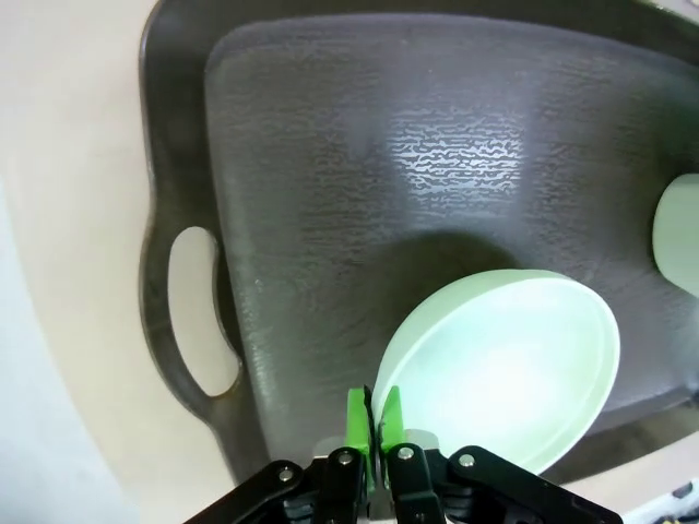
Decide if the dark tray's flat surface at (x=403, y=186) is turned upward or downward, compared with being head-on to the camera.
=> downward
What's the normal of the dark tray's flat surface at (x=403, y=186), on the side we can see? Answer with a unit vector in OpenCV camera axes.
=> (0.02, 0.34, -0.94)
